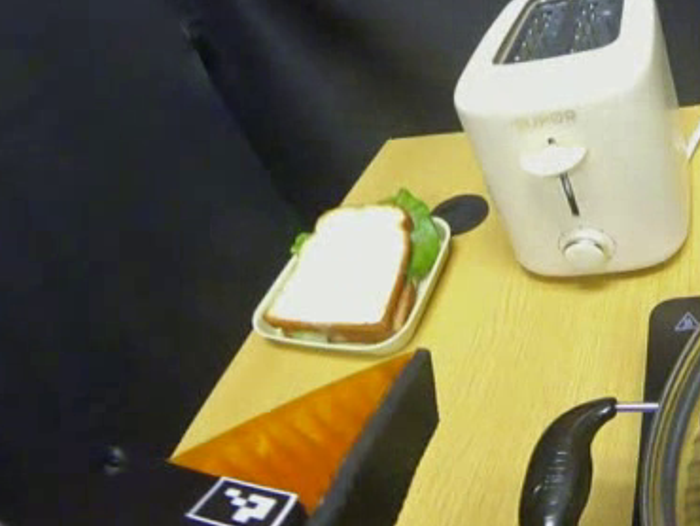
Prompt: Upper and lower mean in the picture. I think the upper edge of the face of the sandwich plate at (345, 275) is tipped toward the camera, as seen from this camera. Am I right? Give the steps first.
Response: Normal (right, down, forward): [-0.35, -0.64, -0.68]
Result: No.

